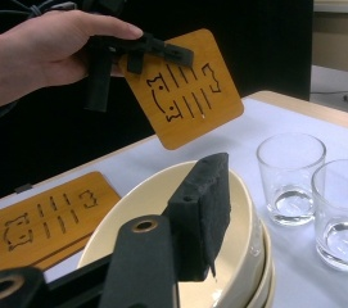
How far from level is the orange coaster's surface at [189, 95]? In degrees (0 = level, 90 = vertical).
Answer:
70 deg.
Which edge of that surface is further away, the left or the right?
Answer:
Right.
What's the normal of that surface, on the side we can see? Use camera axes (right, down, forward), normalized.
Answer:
[0.21, 0.09, -0.97]
